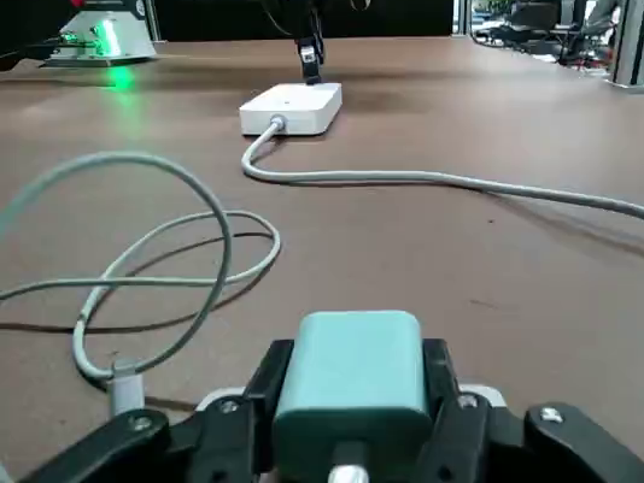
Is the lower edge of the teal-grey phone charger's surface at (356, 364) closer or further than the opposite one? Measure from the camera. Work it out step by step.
Normal (right, down, forward): (-0.09, -0.89, -0.44)
Result: closer
